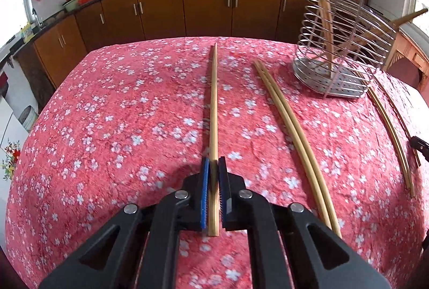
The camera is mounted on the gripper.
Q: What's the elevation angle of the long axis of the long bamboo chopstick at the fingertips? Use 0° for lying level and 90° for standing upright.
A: 1°
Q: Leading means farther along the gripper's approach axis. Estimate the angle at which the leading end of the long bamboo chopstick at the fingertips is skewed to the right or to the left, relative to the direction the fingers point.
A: 0°
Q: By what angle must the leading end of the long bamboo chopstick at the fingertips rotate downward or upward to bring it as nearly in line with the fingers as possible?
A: turn it down by 36°
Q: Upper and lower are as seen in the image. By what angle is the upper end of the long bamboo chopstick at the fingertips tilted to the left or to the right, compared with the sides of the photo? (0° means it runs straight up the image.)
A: 0°
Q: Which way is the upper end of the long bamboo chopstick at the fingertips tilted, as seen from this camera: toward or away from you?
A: away
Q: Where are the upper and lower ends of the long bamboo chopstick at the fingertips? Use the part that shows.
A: (214,43) and (213,236)
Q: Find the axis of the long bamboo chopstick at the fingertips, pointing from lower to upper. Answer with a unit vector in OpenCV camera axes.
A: (0.00, -0.86, 0.51)
